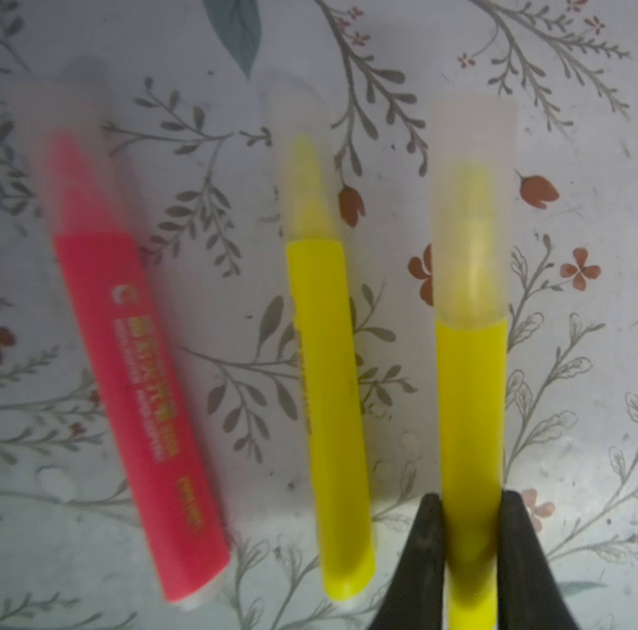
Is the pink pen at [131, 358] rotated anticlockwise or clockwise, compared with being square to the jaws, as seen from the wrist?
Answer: anticlockwise
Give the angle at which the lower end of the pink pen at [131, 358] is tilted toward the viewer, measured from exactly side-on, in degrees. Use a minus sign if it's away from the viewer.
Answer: 4
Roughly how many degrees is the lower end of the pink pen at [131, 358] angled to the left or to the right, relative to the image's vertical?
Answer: right by 16 deg
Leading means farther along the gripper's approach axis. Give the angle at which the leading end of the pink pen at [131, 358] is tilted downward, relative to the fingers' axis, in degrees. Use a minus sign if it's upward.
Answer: -66
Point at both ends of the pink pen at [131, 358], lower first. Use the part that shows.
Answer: [203, 601] and [52, 82]
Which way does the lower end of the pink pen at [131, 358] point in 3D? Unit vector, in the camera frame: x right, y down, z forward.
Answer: [0.26, 0.97, -0.05]
